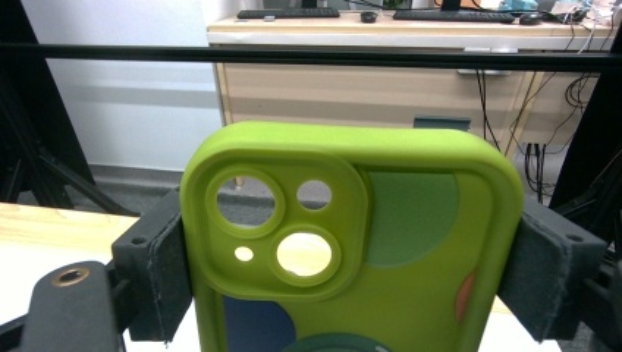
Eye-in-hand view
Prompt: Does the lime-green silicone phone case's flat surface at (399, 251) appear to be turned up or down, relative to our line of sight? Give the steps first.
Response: Normal (right, down, forward): [0.00, 0.37, -0.93]
Result: down

